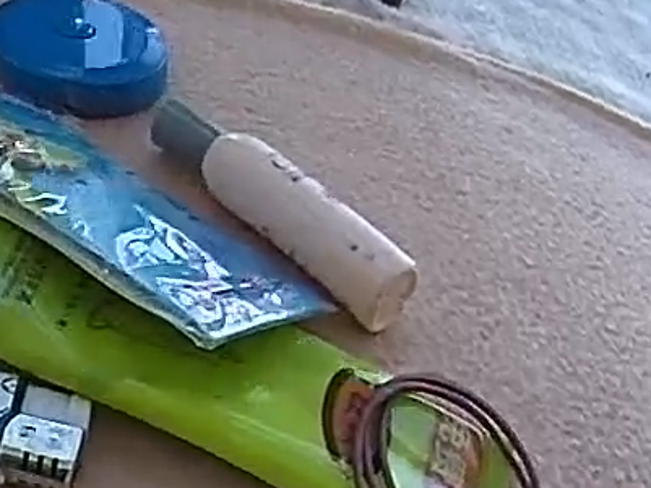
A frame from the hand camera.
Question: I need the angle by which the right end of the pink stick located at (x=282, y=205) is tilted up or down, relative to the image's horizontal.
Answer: down by 39°

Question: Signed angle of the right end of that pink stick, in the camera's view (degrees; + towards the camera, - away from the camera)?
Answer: 26

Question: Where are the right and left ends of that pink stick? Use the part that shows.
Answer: (x=401, y=312) and (x=154, y=109)

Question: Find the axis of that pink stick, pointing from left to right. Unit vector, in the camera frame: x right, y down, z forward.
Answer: (0.72, 0.57, -0.39)

